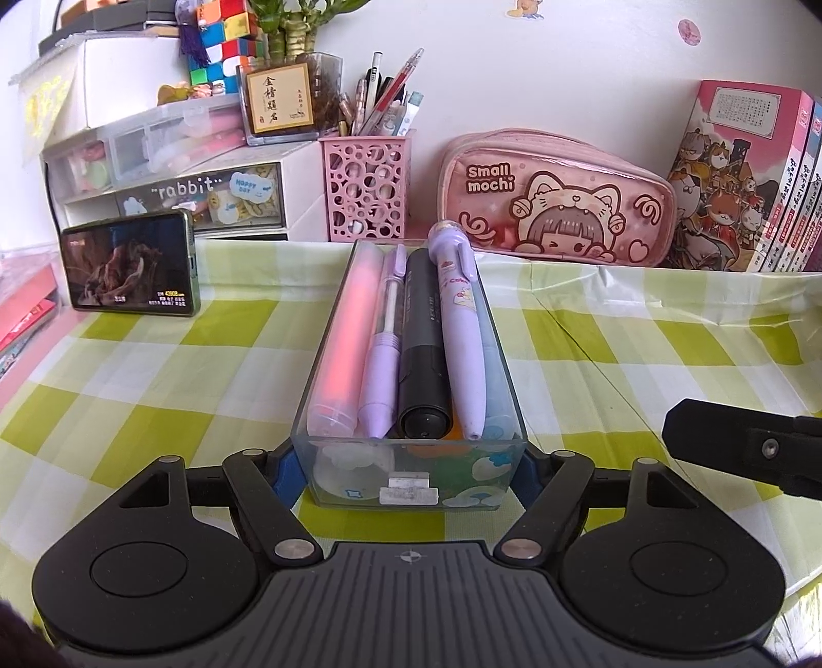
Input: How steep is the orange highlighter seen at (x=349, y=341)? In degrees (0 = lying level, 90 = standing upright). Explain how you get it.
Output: Ends: lower (x=326, y=439); upper (x=374, y=243)
Axis, upper to lower (right, down, forward): x=-0.02, y=0.57, z=-0.82
Up: x=0.02, y=-0.81, z=-0.59
Result: 1°
